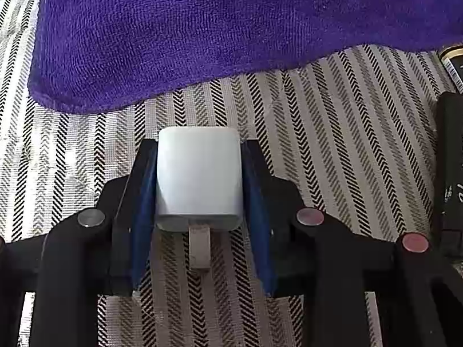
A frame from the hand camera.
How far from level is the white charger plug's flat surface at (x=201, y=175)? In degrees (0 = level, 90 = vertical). 13 deg
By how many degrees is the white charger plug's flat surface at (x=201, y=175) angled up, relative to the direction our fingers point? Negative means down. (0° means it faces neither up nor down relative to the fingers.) 42
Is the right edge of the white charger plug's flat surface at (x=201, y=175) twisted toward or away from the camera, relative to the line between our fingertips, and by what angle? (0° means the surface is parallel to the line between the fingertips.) Toward by 4 deg
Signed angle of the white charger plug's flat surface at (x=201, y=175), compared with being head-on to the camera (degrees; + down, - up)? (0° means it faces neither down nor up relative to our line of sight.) -8
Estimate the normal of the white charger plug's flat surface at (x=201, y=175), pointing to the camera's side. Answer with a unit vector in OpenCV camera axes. x=0.03, y=-0.15, z=-0.99
